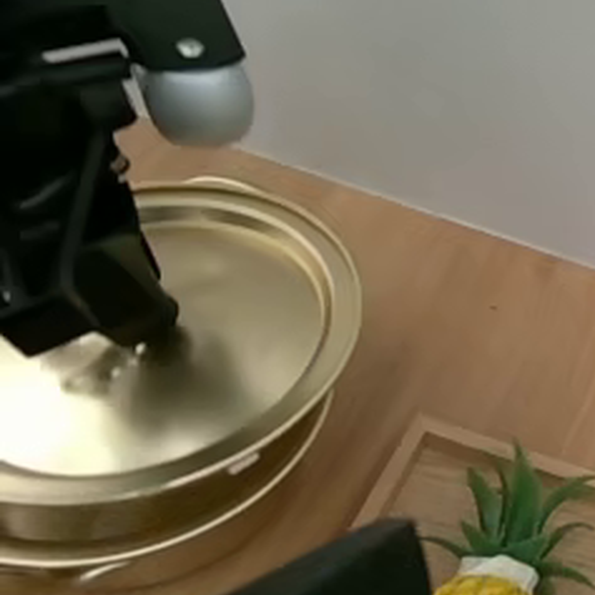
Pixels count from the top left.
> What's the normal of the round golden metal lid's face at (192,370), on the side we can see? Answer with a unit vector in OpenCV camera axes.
x=-0.01, y=-0.67, z=-0.74
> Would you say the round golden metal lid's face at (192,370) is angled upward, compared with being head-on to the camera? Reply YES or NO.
YES
